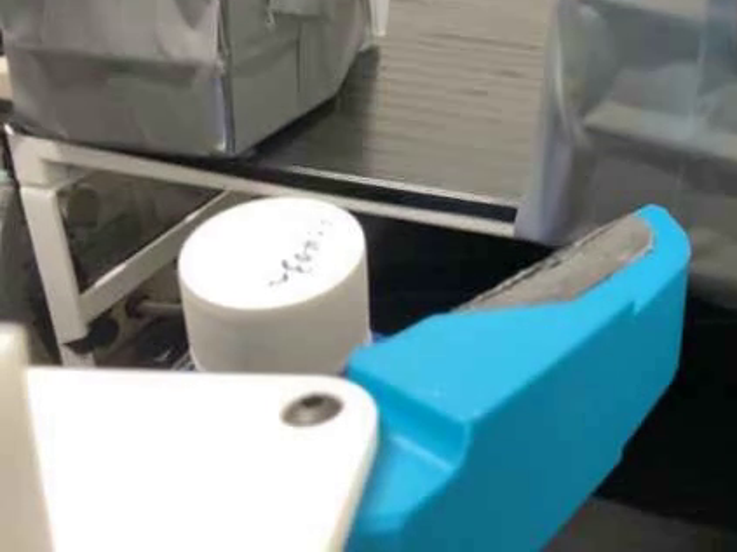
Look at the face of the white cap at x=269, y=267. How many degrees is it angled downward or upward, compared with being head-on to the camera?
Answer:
52 degrees upward
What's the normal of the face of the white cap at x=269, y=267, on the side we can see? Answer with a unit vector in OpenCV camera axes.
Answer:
(-0.02, -0.77, -0.63)
